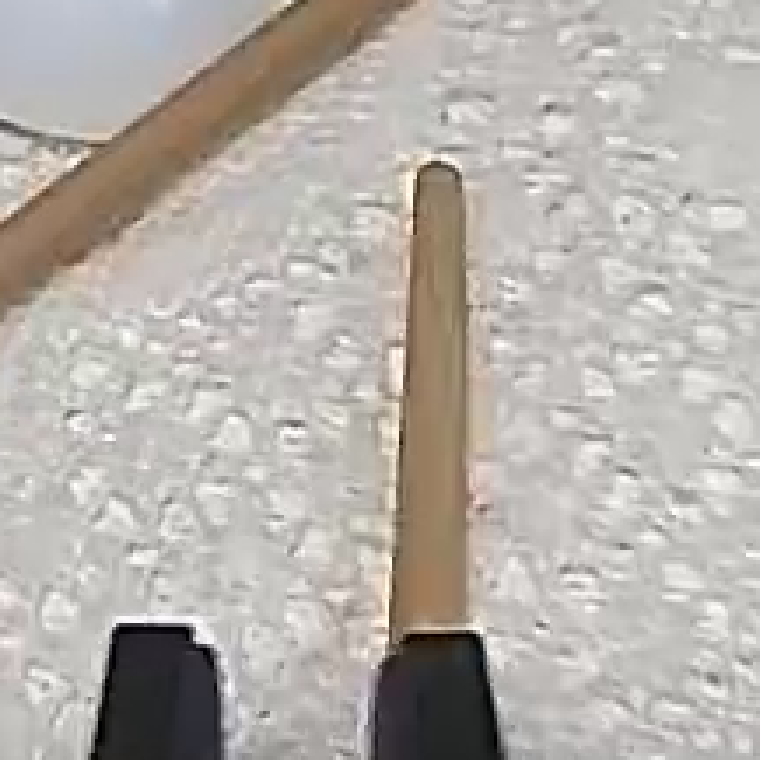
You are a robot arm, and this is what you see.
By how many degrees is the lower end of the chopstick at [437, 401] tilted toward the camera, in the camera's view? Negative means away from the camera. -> 36
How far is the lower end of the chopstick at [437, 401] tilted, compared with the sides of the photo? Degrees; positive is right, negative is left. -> -2
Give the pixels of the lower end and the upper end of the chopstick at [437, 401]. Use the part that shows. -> [429, 643] and [443, 159]
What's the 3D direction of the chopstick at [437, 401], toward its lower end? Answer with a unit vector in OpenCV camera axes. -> (-0.04, 0.80, -0.59)
